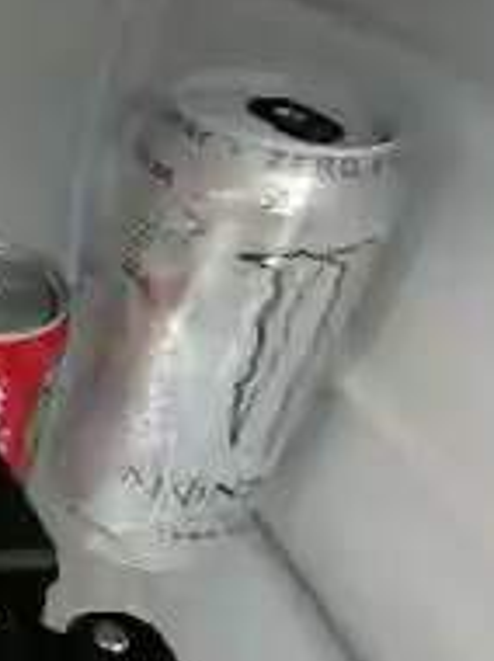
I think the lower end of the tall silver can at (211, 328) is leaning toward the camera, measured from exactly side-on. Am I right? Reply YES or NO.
NO
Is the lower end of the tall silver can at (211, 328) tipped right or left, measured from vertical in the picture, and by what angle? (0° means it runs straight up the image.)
left by 20 degrees
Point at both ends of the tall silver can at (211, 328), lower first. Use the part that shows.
(124, 561) and (302, 79)
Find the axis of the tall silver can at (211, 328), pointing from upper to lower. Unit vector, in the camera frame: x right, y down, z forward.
(-0.29, 0.83, 0.48)
